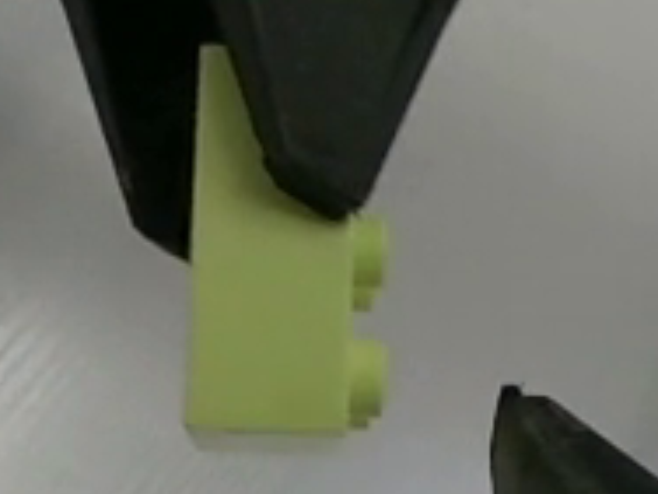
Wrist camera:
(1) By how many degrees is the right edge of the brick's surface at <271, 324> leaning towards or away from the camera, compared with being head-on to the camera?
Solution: 0°
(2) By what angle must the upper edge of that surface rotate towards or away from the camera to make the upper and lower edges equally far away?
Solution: Turn it towards the camera by 9°
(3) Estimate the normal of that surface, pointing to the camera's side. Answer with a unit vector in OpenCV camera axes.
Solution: (0.04, -0.22, -0.98)
